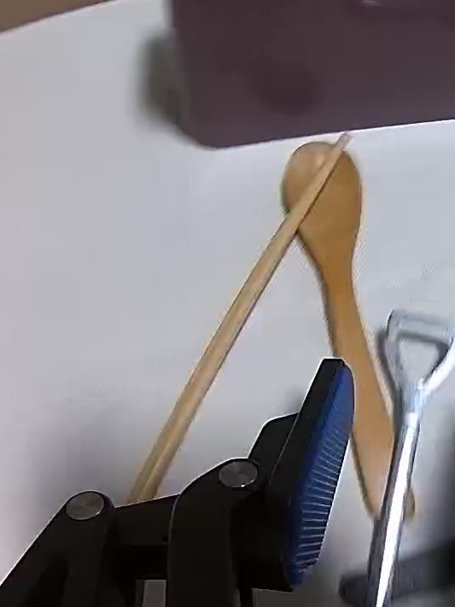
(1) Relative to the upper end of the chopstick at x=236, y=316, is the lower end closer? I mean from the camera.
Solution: yes
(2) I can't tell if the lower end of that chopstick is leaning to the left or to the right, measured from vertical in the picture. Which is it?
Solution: to the left
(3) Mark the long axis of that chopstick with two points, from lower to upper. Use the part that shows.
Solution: x=137, y=503 and x=350, y=135
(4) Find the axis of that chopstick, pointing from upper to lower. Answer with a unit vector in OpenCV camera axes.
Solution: (-0.49, 0.79, -0.37)
